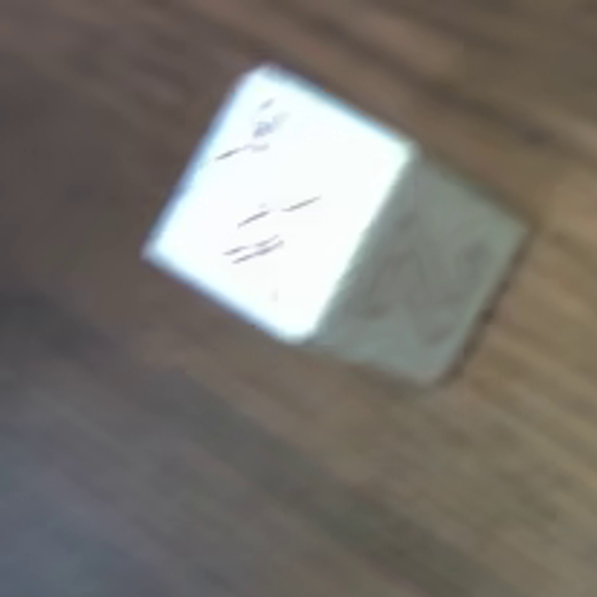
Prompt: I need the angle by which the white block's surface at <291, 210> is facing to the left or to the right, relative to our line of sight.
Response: Left by 44°

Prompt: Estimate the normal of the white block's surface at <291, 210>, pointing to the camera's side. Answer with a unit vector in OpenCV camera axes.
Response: x=-0.67, y=-0.26, z=-0.70

